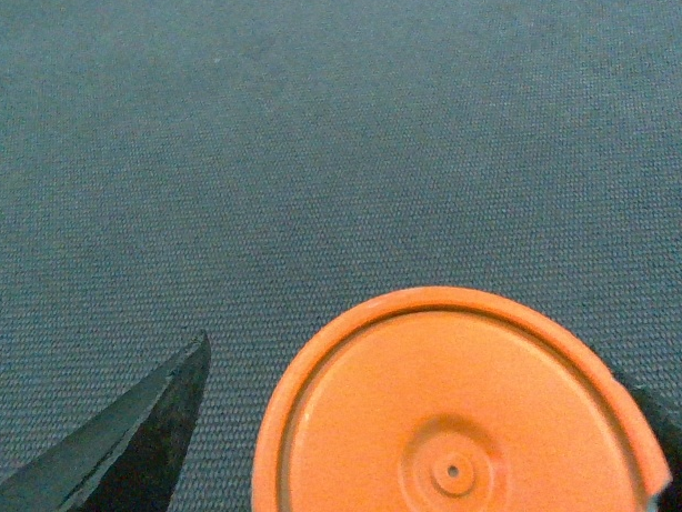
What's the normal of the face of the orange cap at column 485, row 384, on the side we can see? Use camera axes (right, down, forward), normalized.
(-0.03, -0.39, -0.92)
